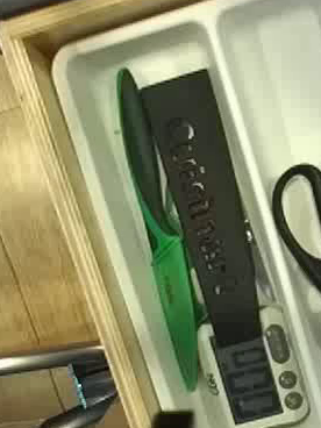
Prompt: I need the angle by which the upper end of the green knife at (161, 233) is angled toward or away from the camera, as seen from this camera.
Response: toward by 3°

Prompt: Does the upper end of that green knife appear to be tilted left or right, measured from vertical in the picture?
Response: left

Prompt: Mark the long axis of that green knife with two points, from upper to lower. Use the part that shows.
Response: (122, 69) and (197, 388)

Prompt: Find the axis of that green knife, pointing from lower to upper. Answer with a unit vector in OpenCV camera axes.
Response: [-0.22, -0.97, -0.02]

